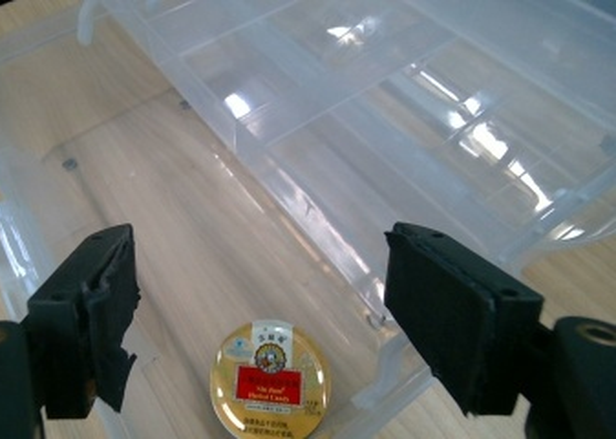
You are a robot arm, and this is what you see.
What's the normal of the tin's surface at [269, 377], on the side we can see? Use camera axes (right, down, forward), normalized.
(0.09, -0.49, -0.87)

